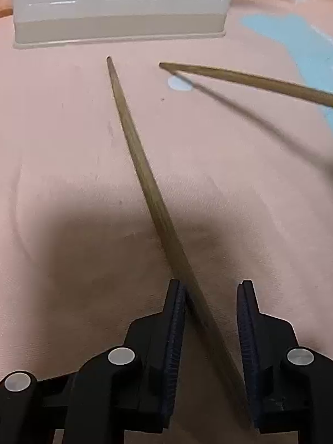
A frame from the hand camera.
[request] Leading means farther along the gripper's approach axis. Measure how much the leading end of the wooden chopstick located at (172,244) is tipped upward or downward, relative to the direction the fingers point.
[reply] 41 degrees upward
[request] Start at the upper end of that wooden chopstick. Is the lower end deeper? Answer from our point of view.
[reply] no
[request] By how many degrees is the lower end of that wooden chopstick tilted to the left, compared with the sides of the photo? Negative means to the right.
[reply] -22
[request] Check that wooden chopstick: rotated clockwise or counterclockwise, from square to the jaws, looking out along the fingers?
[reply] counterclockwise
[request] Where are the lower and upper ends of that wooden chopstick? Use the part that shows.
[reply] (251,424) and (104,58)
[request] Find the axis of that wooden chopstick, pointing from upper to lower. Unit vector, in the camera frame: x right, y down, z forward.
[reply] (0.32, 0.80, -0.51)
